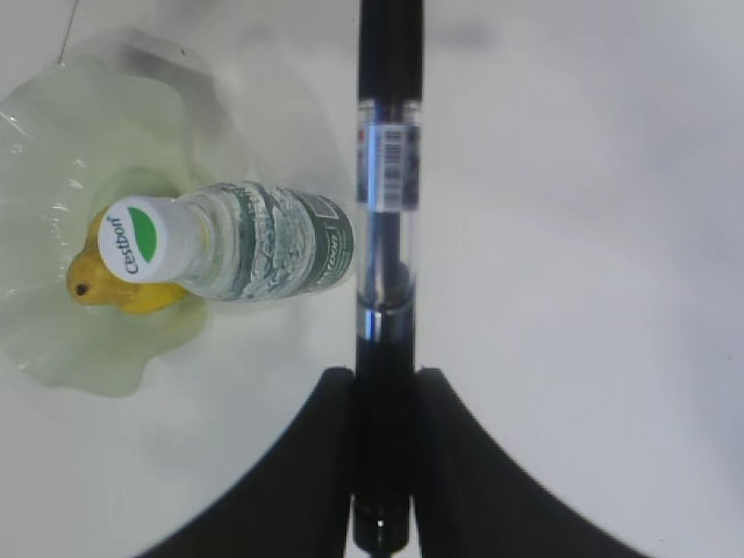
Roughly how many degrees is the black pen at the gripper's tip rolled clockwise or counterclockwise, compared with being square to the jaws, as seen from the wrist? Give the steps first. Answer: Ends: upper <393, 0>; lower <383, 556>
Axis, lower to upper (right, down, forward): x=0.01, y=-0.99, z=-0.13
Fingers: x=0.01, y=-0.39, z=0.92
Result: 0 deg.
